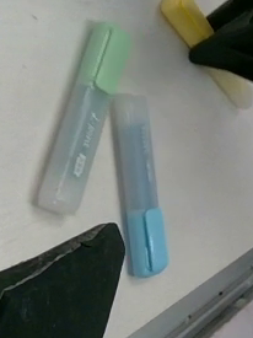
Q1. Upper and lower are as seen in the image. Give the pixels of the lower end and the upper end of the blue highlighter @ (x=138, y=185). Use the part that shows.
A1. (x=150, y=276) and (x=127, y=94)

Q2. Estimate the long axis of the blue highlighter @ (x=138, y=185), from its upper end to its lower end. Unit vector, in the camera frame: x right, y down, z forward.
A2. (0.12, 0.99, 0.02)

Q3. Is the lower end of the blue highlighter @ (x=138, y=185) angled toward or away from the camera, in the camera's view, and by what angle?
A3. Away from the camera by 4 deg

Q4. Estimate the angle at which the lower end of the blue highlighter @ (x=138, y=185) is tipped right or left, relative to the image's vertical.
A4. Right by 7 deg

